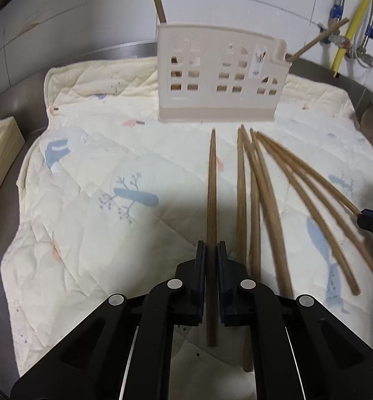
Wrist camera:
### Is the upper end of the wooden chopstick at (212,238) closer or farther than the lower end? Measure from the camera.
Farther.

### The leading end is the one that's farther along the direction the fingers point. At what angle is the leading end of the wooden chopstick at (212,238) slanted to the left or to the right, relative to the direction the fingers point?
To the right by 1°.

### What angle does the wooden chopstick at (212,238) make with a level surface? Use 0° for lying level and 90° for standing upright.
2°.

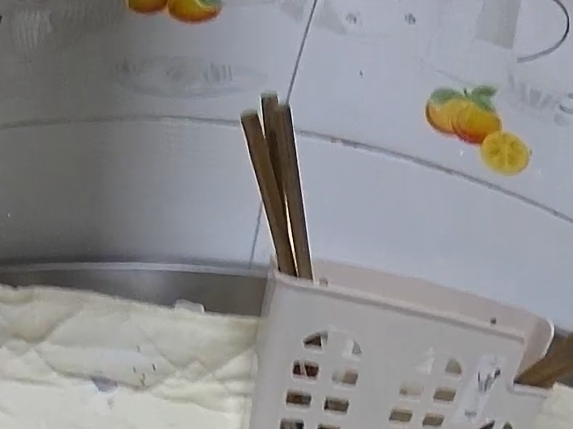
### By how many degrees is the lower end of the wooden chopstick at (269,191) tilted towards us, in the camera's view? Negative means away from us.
-24

